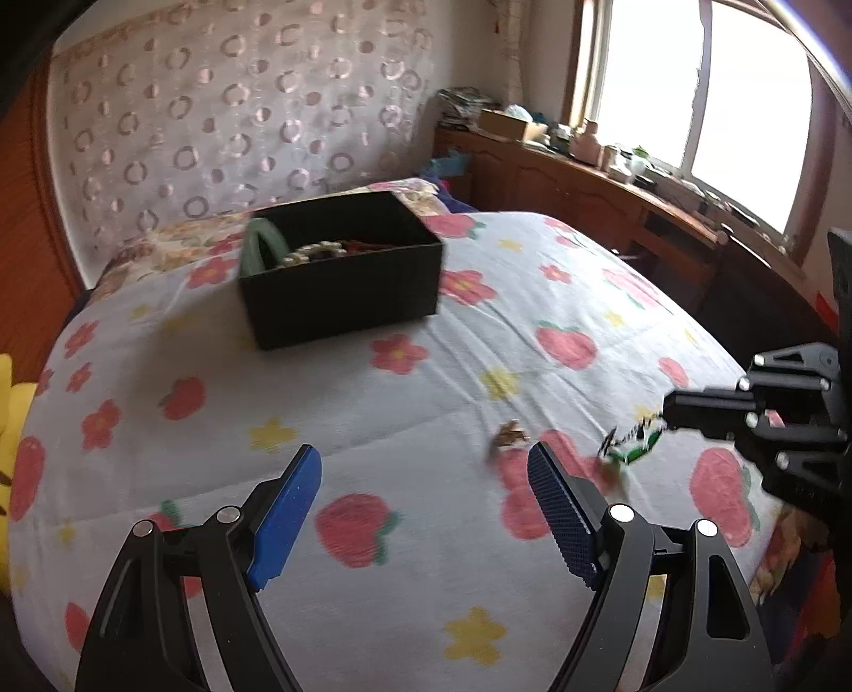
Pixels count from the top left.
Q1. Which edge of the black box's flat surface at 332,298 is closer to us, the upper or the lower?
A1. Upper

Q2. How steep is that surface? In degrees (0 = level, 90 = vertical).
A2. 89°

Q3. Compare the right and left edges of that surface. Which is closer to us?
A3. Left

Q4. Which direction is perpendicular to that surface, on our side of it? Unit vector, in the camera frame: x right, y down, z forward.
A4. [0.37, 0.66, -0.65]

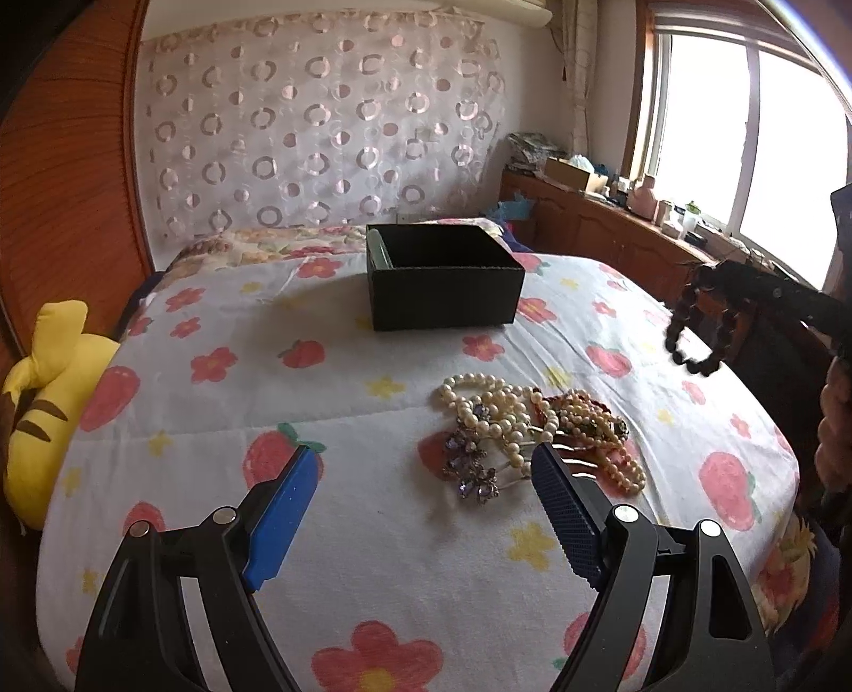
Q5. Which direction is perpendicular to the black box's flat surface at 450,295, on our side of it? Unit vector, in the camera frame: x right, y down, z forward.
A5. [0.20, 0.61, -0.77]

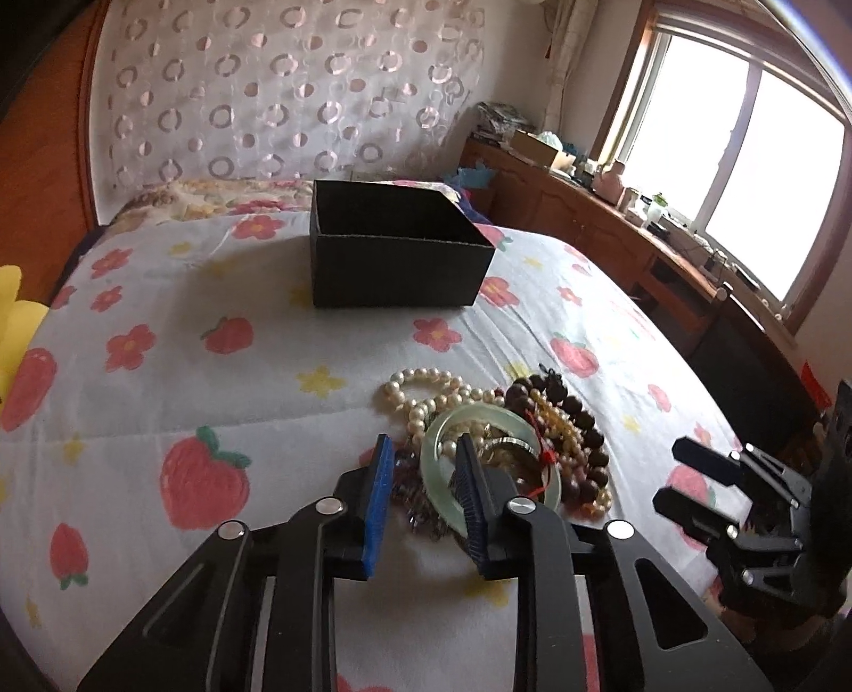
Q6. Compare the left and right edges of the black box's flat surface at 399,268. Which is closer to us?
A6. Left

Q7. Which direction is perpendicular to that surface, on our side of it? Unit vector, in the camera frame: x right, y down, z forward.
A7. [0.28, 0.71, -0.65]

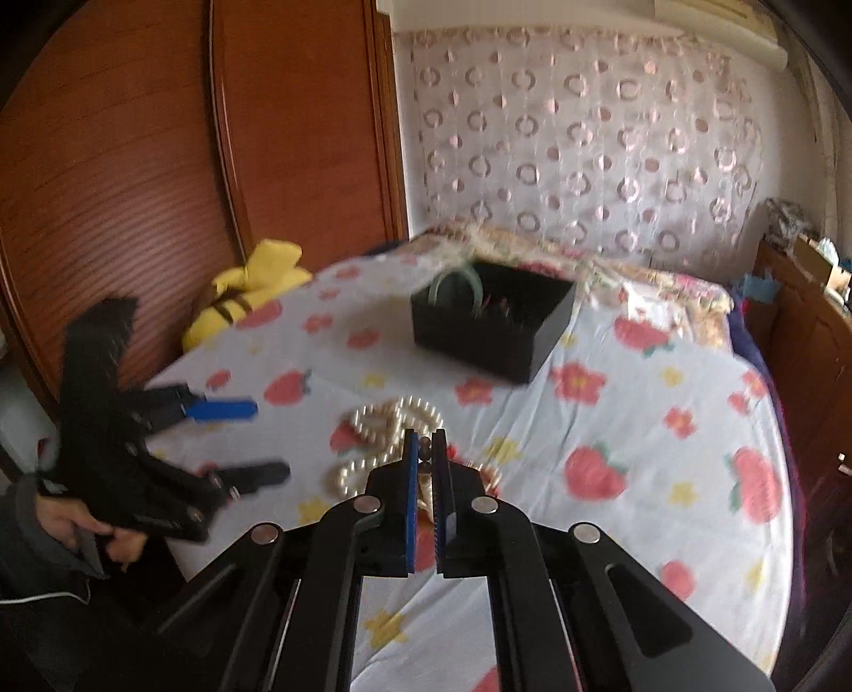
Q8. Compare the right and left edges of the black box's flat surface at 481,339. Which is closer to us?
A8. Right

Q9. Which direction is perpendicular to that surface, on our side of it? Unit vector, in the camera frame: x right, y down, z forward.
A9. [-0.60, 0.51, -0.62]

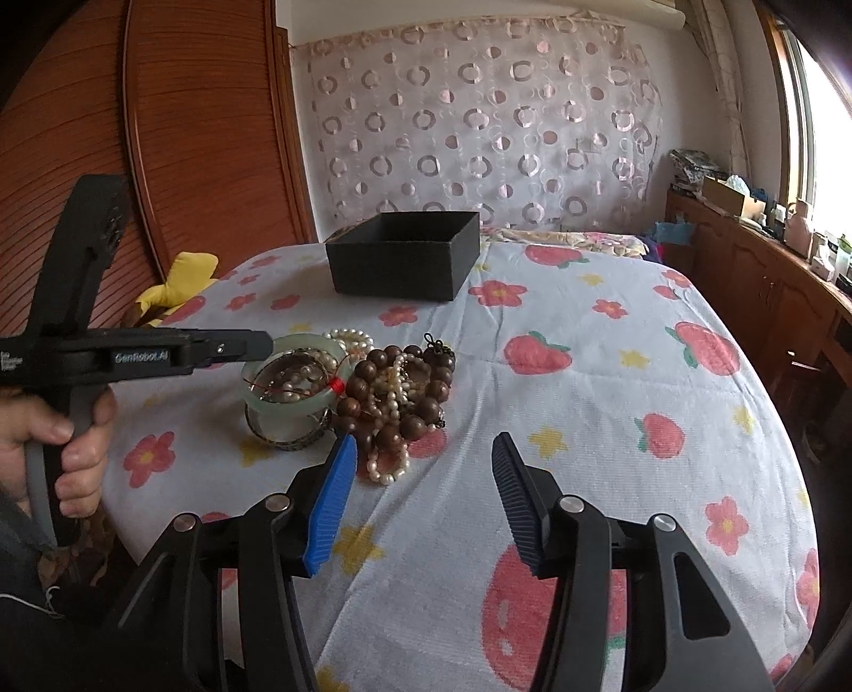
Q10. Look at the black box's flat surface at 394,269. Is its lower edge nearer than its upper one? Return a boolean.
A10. False

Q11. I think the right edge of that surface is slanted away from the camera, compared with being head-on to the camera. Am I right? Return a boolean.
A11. False

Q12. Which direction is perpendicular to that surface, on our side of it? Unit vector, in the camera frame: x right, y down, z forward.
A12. [-0.34, 0.58, -0.75]

